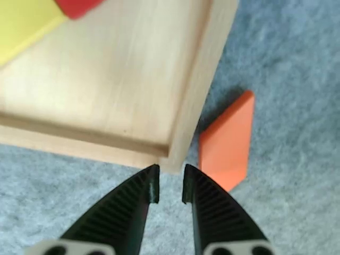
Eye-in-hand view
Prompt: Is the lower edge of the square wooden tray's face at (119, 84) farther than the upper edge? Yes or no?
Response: yes

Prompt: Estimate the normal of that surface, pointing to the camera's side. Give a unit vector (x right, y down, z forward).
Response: [0.05, 0.46, -0.89]

